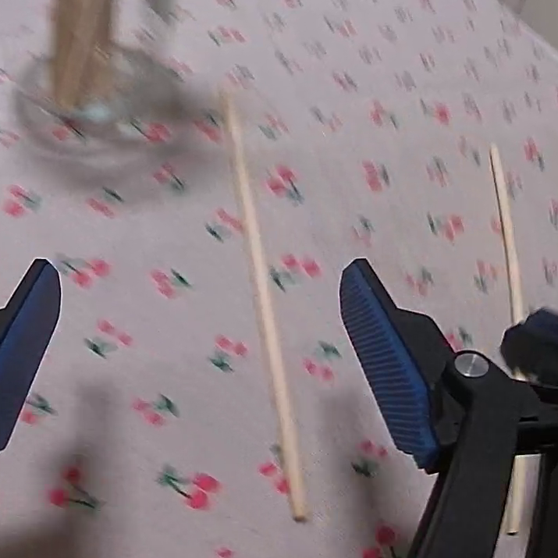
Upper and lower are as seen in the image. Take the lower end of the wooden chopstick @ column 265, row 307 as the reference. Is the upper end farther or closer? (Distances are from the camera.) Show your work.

Ends: upper column 224, row 90; lower column 300, row 521
Axis, lower to upper (right, down, forward): x=-0.19, y=-0.88, z=0.43
Result: Farther.

